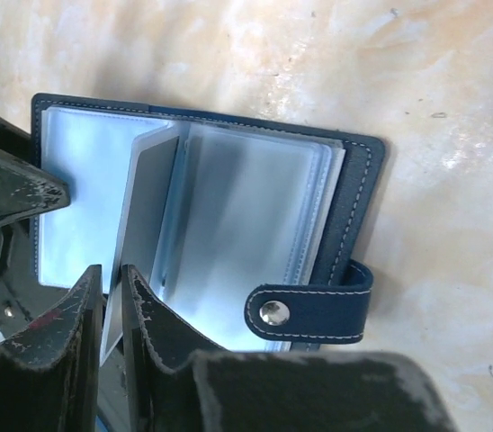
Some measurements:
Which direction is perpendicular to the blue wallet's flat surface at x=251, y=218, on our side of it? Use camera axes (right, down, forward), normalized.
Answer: (-0.45, 0.18, -0.87)
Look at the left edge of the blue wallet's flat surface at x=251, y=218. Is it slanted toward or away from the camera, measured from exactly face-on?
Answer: away from the camera
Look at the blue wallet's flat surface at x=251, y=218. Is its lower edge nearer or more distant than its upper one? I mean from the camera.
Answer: more distant
